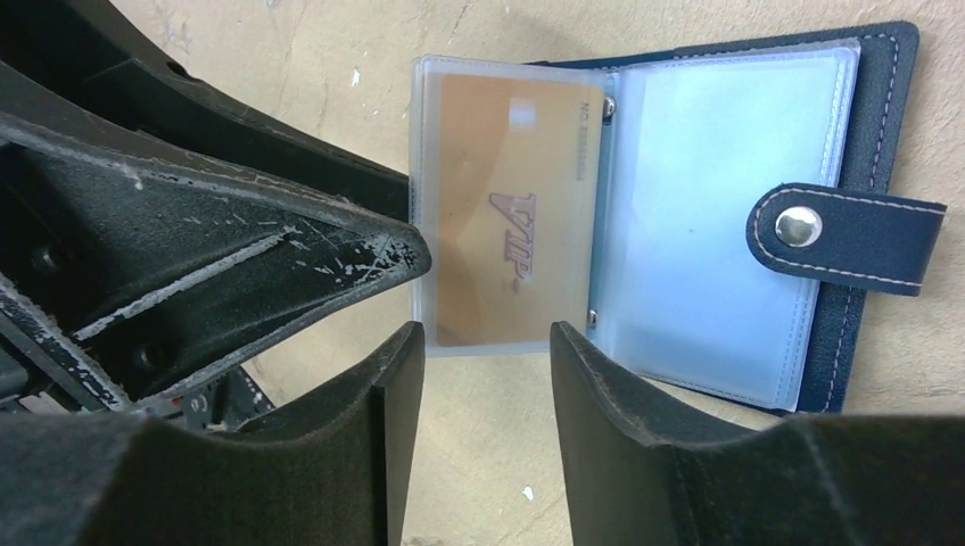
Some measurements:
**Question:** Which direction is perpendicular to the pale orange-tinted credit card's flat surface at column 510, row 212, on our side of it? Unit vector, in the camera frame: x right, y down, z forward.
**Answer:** [0.26, 0.18, -0.95]

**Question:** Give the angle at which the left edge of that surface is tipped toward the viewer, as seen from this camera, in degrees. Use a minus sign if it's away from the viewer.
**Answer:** 18

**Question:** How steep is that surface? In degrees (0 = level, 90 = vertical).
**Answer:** 58 deg.

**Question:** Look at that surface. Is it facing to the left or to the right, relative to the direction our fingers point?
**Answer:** Right.

